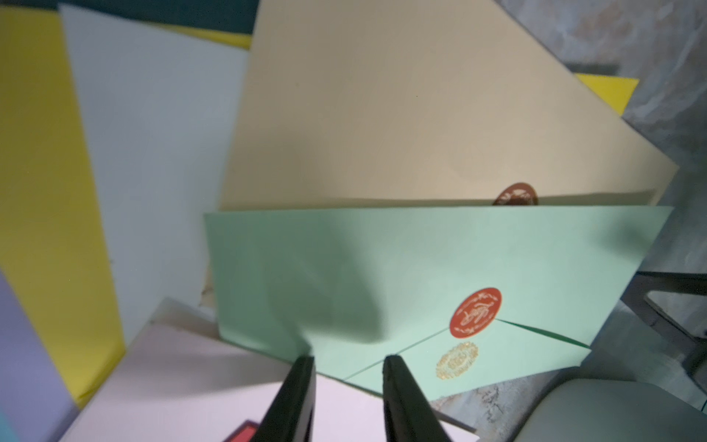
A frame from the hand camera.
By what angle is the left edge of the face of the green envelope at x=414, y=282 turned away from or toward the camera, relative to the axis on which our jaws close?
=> 16° toward the camera
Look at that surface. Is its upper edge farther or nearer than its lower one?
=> nearer
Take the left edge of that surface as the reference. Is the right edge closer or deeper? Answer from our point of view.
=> deeper
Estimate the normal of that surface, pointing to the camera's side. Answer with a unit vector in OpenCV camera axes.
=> x=0.28, y=0.37, z=-0.88
